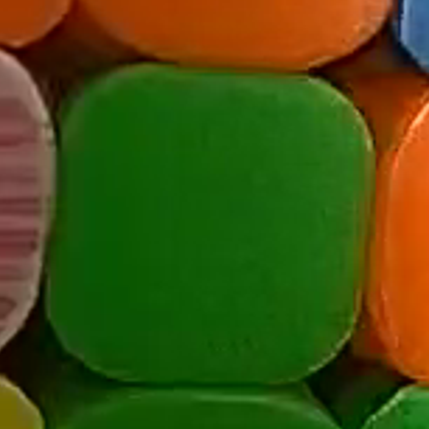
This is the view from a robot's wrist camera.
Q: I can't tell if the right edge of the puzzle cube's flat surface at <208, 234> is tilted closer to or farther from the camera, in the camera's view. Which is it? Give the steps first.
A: Normal (right, down, forward): [0.23, 0.15, -0.96]
Result: farther
